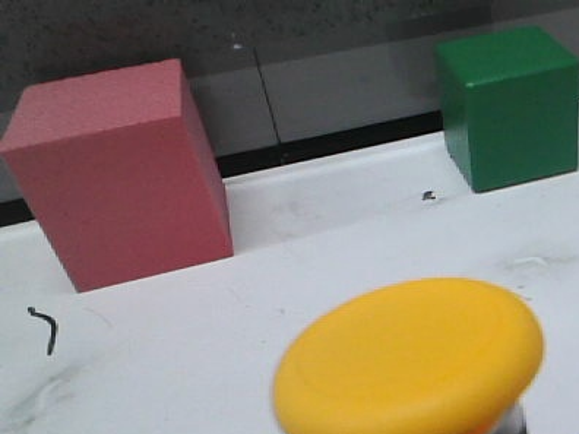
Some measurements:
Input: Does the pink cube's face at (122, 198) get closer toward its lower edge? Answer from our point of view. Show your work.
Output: Normal (right, down, forward): [0.10, 0.49, -0.87]
Result: No
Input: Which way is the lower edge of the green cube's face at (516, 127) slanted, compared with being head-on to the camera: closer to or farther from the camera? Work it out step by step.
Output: Normal (right, down, forward): [0.05, 0.49, -0.87]
Result: Farther
